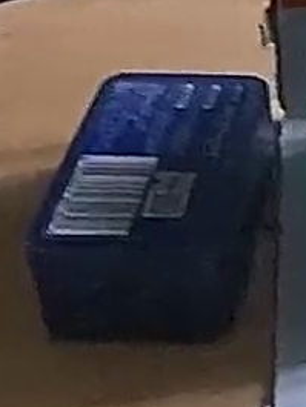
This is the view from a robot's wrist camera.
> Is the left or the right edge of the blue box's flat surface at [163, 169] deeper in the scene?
The left edge
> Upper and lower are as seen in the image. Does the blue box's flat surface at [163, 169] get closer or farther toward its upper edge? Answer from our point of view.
Farther
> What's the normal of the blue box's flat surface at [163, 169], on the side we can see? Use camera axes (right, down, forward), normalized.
[-0.16, -0.78, -0.61]
